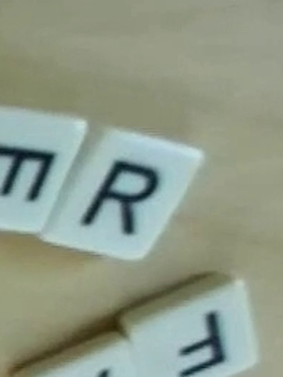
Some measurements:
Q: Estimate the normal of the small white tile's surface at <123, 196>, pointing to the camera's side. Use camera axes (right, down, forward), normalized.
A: [0.54, 0.39, -0.75]
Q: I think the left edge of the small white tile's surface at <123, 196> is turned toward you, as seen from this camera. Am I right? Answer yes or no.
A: Yes.
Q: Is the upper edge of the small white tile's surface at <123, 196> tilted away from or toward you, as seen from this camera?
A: Toward me.
